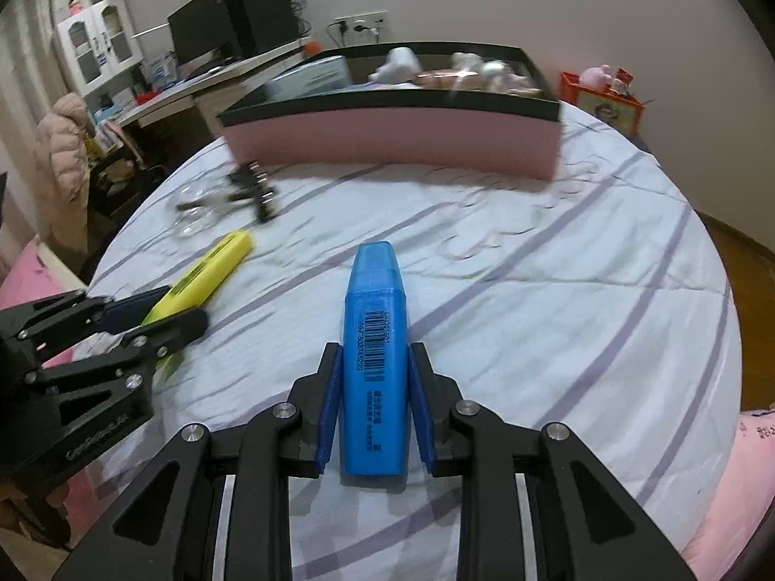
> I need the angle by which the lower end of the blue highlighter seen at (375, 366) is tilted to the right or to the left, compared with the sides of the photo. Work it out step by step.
Ends: lower (371, 489); upper (379, 241)
Result: 2 degrees left.
